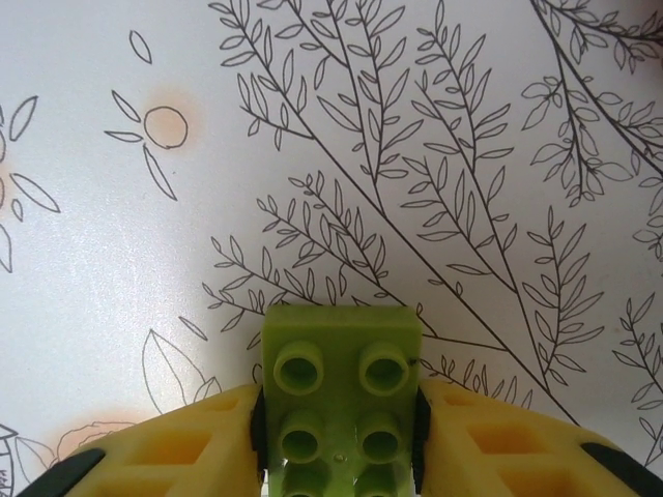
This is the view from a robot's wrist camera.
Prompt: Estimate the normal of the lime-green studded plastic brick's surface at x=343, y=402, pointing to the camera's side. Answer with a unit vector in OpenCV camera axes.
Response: [-0.04, 0.20, -0.98]

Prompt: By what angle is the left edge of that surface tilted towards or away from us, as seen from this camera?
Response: Away by 1 deg

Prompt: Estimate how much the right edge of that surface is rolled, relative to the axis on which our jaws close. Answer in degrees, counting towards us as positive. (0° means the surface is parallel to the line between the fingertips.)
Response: 2

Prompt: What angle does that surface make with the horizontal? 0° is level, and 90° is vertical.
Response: 4 deg

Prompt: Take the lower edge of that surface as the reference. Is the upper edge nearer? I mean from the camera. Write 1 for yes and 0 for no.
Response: 1

